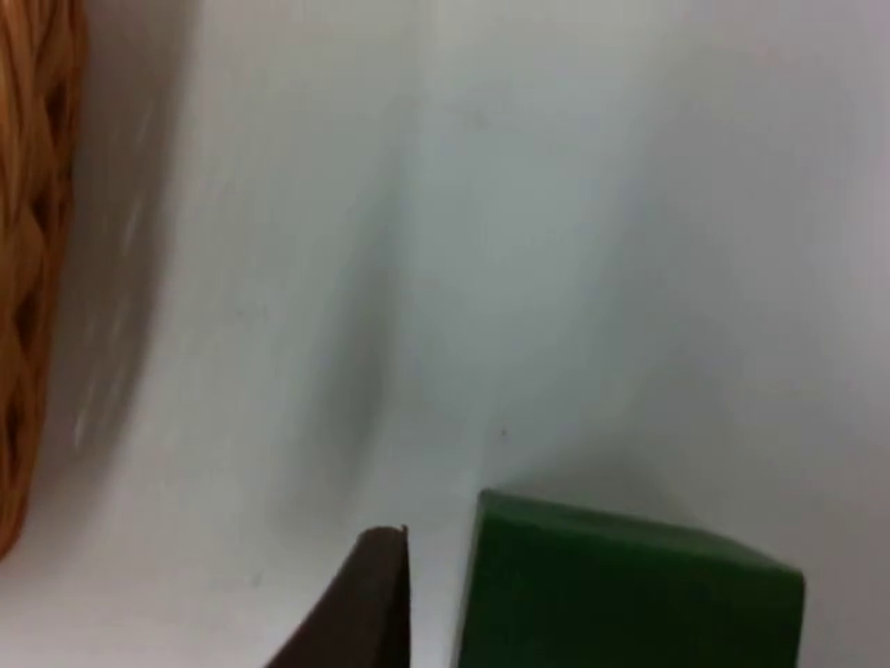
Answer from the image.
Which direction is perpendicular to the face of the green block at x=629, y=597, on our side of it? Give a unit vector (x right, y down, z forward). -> x=-0.06, y=-0.24, z=-0.97
